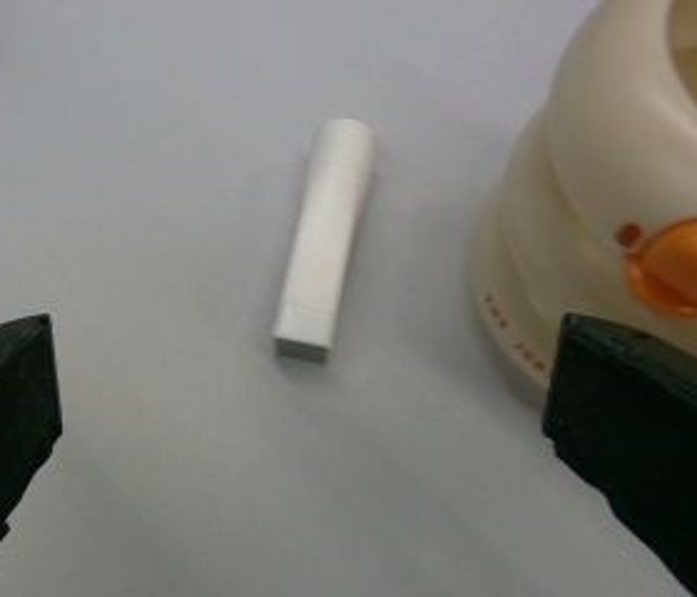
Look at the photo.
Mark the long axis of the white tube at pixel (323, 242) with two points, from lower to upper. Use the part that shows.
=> (297, 357) and (350, 120)
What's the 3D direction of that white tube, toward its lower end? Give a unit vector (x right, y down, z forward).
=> [-0.17, 0.90, -0.40]
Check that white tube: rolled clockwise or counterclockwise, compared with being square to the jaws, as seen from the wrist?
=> CW.
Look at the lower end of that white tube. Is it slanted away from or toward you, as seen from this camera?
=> Toward.
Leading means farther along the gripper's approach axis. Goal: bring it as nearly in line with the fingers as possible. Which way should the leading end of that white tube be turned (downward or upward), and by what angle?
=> Turn it down by 51°.
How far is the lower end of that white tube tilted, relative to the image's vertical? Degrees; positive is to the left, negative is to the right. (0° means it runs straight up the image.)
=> 13
